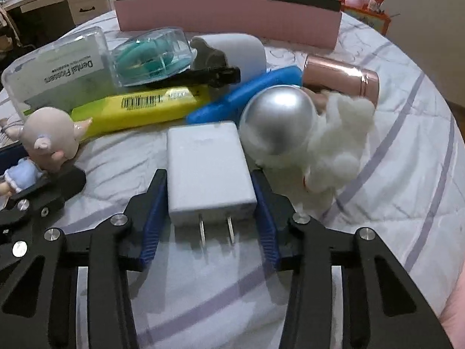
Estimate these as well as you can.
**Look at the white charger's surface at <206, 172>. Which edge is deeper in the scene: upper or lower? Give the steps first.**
Normal (right, down, forward): [0.03, -0.57, -0.82]
Result: Upper.

